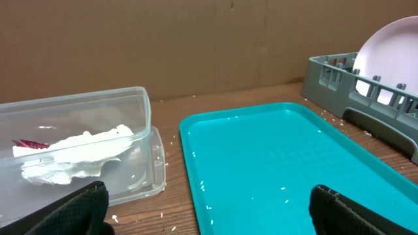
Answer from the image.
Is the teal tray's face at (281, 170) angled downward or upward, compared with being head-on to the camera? Up.
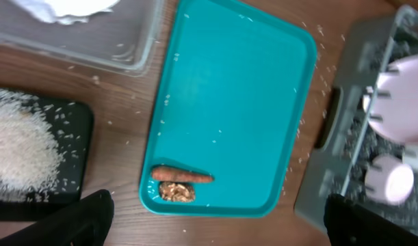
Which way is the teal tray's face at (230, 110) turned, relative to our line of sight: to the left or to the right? Right.
